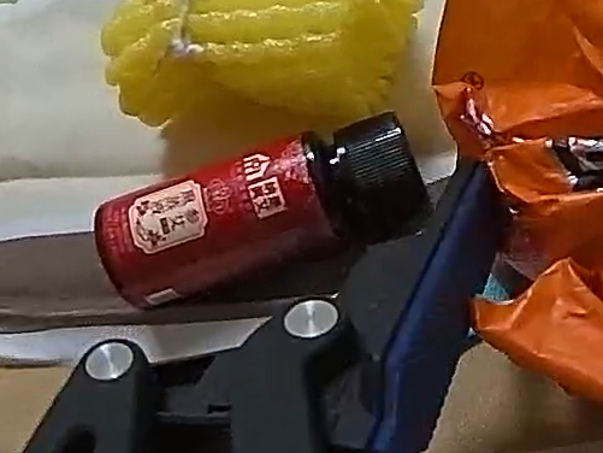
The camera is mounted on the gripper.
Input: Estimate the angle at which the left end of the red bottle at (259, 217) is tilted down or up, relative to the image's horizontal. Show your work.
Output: Ends: left (100, 262); right (420, 168)
Result: 16 deg down
